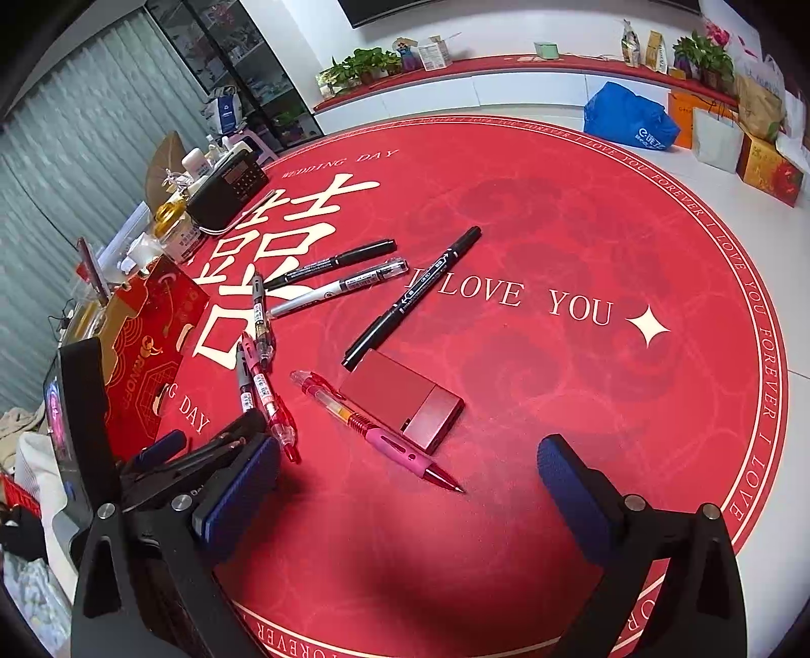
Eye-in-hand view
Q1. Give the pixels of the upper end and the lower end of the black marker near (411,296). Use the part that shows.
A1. (479,227) and (344,367)

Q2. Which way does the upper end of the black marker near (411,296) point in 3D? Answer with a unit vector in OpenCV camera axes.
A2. (0.67, -0.72, 0.19)

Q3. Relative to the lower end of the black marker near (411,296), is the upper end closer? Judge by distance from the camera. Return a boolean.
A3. False

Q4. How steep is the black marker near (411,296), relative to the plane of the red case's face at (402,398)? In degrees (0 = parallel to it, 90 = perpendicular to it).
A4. 2°.

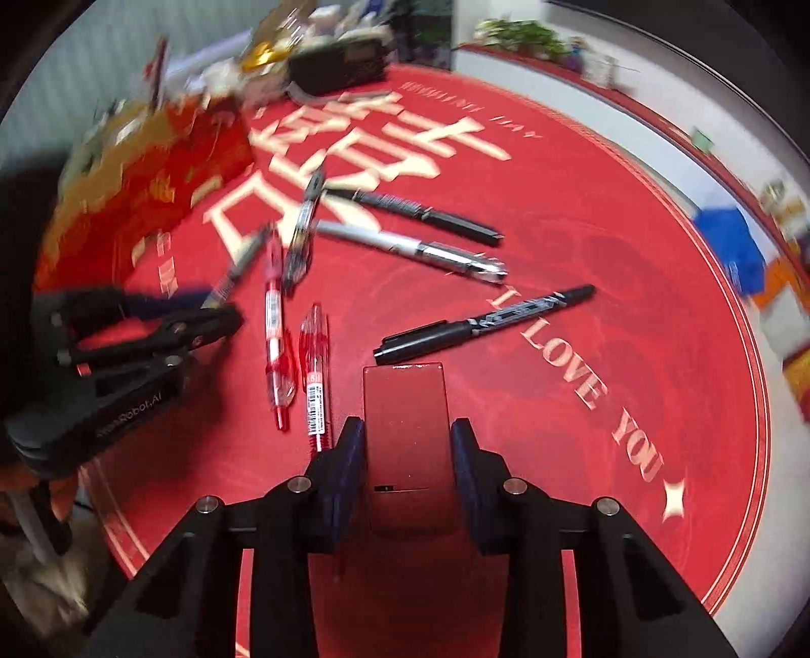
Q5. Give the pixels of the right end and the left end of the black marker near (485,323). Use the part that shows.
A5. (595,290) and (374,356)

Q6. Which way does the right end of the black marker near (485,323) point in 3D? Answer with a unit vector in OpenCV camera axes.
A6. (0.95, -0.28, 0.12)

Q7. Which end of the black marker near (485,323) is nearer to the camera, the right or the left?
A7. Left.

